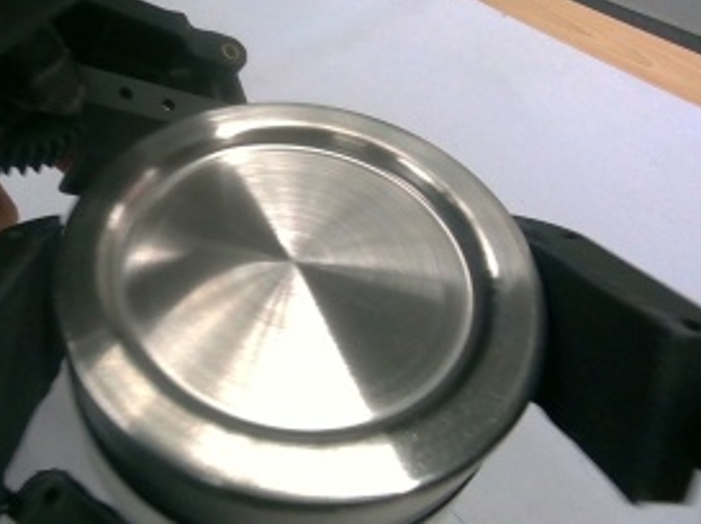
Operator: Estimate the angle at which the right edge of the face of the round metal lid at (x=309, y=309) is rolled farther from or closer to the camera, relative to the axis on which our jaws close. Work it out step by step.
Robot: Normal (right, down, forward): x=0.20, y=-0.56, z=-0.80
Line between the fingertips: x=0.98, y=0.00, z=0.22
Result: farther by 1 degree
